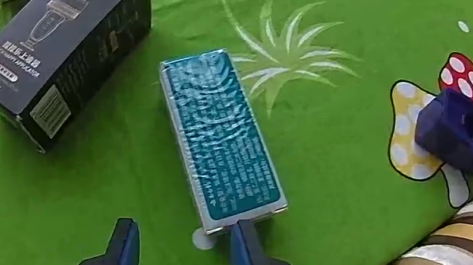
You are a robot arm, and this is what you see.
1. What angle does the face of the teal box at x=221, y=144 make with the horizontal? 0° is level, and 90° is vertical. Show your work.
Normal (right, down, forward): (0.13, -0.34, -0.93)
Up: (0.14, -0.36, -0.92)
Result: 1 degree
